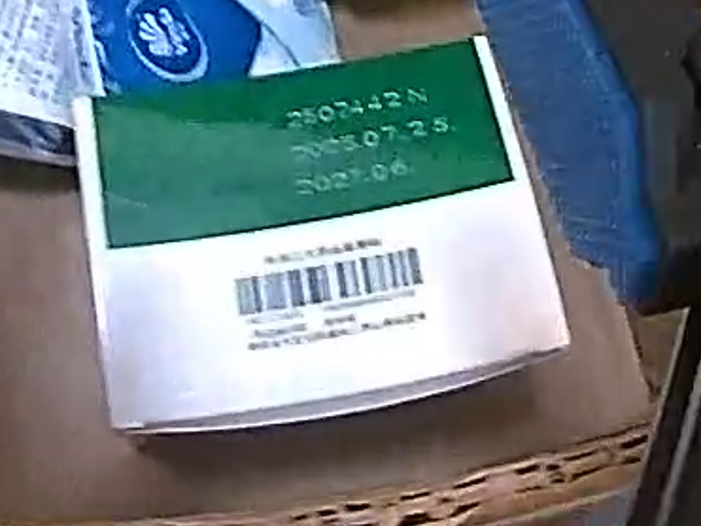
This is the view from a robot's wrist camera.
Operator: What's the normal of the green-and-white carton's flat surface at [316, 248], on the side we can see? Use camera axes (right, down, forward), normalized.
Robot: [0.12, -0.20, -0.97]
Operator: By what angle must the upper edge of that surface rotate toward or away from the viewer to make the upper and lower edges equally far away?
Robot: turn it toward the viewer by 12 degrees
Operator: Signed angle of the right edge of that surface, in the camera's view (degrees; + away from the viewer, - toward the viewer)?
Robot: 6
